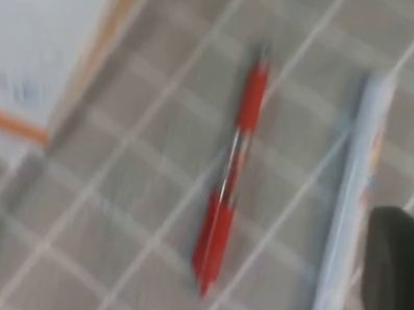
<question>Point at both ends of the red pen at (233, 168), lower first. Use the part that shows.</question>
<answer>(197, 295) and (269, 43)</answer>
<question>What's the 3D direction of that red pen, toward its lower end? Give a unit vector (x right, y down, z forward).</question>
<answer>[-0.28, 0.95, -0.12]</answer>
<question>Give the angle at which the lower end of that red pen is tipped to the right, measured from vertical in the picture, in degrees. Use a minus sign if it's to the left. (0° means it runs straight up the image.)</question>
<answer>-16</answer>
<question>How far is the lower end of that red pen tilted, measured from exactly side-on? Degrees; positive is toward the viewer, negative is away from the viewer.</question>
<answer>6</answer>
